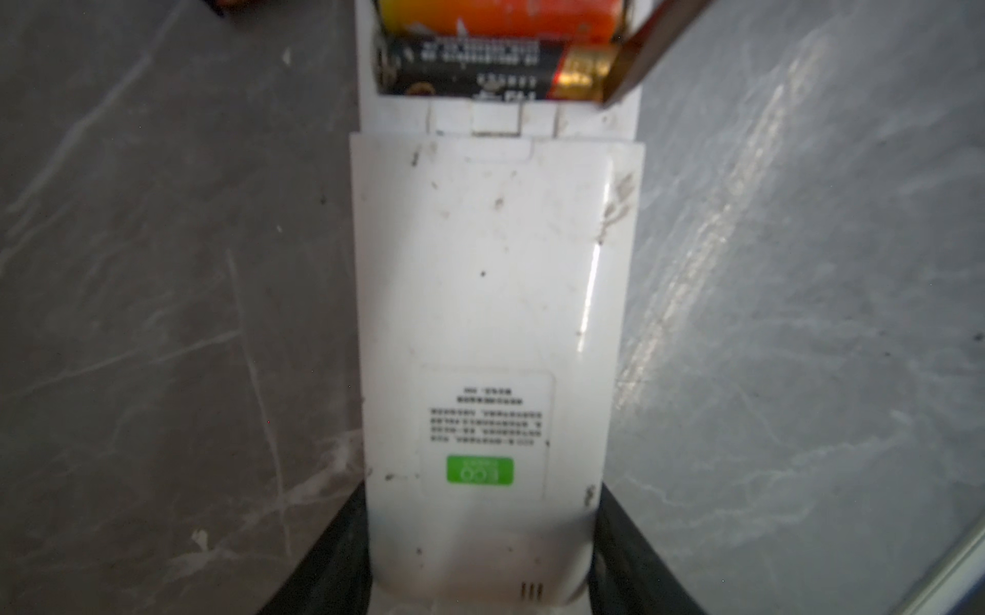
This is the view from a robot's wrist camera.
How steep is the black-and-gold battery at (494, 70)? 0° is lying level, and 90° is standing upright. 1°.
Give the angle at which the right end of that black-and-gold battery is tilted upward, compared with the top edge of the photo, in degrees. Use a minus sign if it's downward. -2
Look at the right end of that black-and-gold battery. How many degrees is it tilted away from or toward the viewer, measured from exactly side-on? 2° toward the viewer.
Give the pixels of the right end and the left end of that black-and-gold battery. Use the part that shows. (613, 74) and (376, 66)
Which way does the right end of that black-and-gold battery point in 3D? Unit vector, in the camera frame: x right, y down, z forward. x=1.00, y=0.06, z=-0.01
